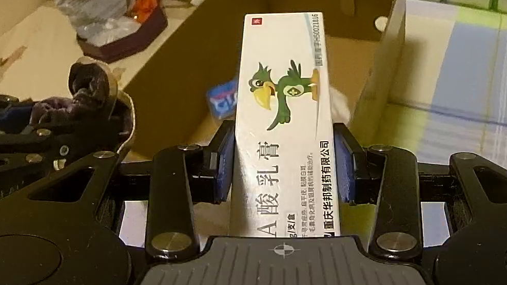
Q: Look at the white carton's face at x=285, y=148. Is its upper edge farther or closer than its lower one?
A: Farther.
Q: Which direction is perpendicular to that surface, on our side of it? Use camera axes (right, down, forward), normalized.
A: (-0.11, -0.41, -0.90)
